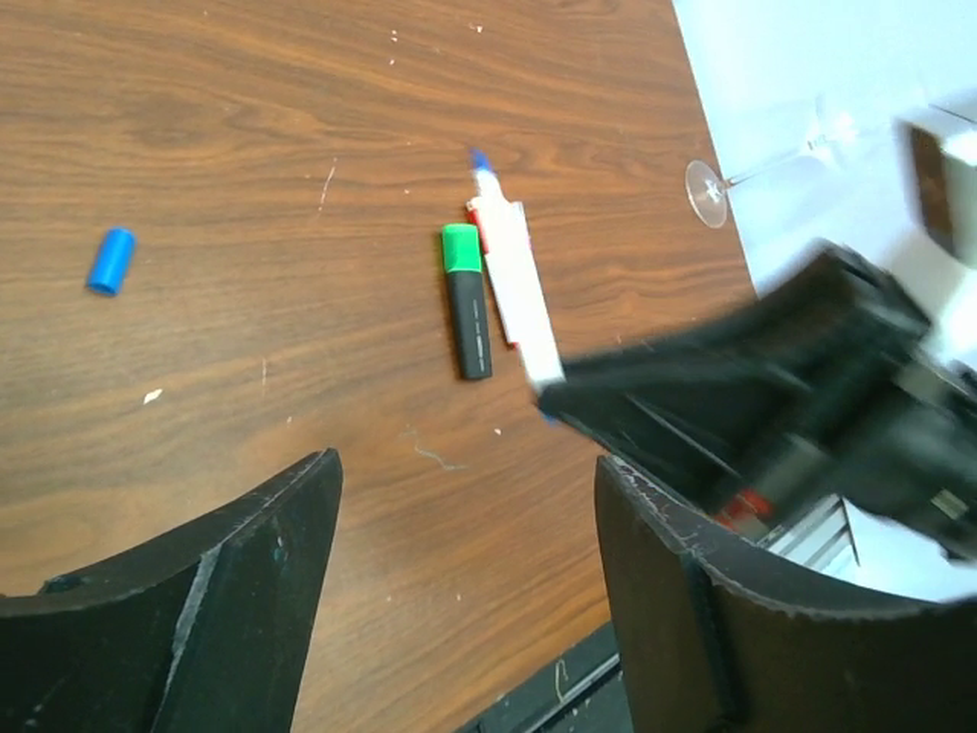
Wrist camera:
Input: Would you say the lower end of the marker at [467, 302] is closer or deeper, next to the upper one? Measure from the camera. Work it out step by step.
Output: Ends: lower [477, 379]; upper [457, 223]
Axis, upper to lower (right, down, forward): x=0.13, y=0.99, z=-0.09
Result: Closer.
